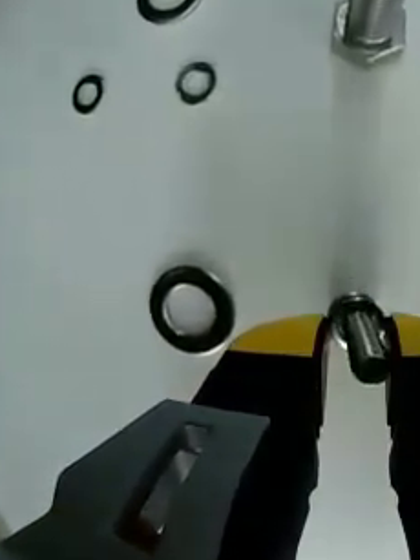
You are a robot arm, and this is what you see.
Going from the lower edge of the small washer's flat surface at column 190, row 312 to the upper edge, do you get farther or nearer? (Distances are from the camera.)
Nearer.

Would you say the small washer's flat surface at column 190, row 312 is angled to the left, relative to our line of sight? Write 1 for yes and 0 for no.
1

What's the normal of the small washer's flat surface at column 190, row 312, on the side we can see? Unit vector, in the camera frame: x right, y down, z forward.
(-0.30, 0.12, -0.95)

